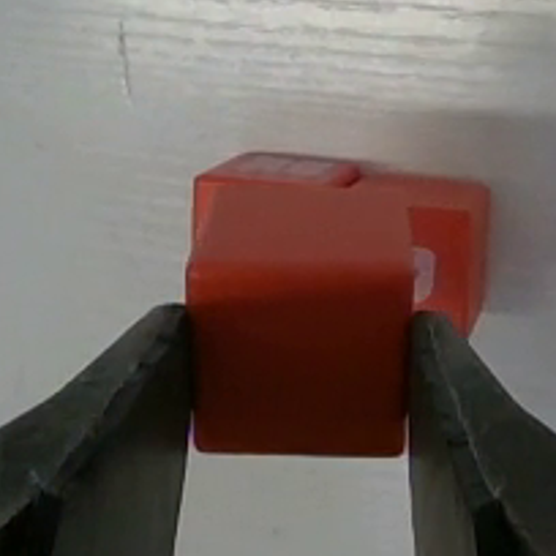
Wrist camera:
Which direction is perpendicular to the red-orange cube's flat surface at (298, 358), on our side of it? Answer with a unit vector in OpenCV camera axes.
[-0.05, 0.37, -0.93]
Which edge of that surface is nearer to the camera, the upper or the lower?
the upper edge
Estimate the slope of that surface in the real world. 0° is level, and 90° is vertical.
16°
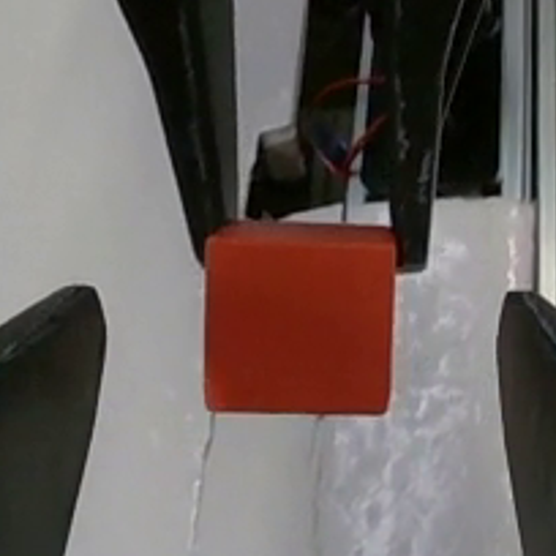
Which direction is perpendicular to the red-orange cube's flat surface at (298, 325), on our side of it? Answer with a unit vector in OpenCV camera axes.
[-0.08, 0.14, -0.99]
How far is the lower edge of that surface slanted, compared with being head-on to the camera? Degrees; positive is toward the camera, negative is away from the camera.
-11
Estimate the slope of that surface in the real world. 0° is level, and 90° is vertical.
37°
